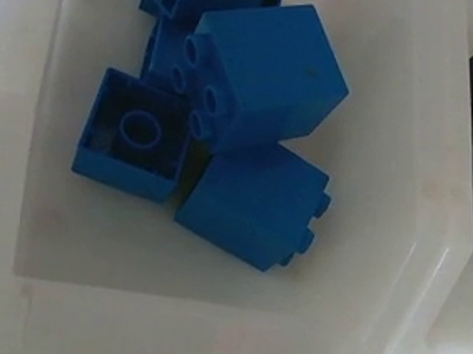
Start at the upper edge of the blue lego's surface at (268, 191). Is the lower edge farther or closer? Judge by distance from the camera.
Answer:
closer
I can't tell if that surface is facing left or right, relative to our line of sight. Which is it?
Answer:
right
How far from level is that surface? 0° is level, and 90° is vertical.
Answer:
3°
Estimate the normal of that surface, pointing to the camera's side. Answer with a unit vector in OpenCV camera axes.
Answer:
x=0.33, y=-0.32, z=-0.89
